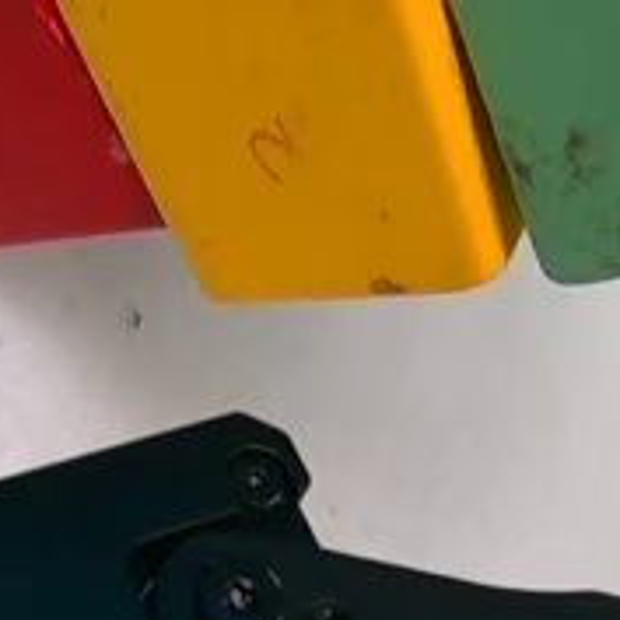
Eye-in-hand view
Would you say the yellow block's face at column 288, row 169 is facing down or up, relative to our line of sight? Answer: down
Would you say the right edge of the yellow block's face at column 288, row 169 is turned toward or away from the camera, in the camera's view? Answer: toward
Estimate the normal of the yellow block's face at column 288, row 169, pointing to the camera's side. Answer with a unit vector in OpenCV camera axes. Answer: x=-0.33, y=0.69, z=-0.64
